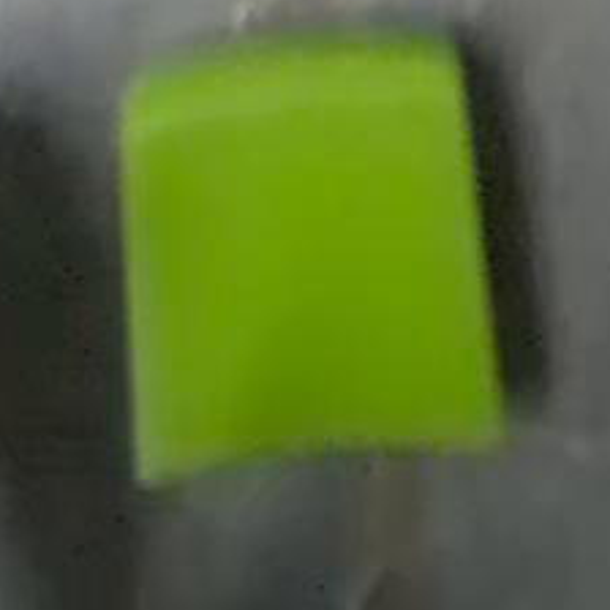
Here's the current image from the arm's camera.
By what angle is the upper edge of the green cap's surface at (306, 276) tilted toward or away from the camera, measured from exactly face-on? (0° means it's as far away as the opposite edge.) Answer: 20° toward
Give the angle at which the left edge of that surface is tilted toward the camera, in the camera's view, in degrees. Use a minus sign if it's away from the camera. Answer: -4
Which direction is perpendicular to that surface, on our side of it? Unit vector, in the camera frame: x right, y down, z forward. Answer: [-0.07, 0.35, -0.93]
